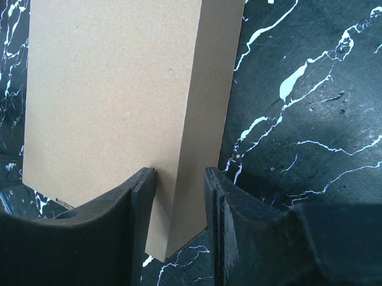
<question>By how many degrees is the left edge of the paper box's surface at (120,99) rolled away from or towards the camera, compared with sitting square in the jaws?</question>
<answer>away by 32°</answer>
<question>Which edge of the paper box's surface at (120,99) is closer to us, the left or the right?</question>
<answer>right</answer>
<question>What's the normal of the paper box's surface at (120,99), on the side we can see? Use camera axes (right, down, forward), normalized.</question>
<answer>x=-0.50, y=0.05, z=-0.87</answer>
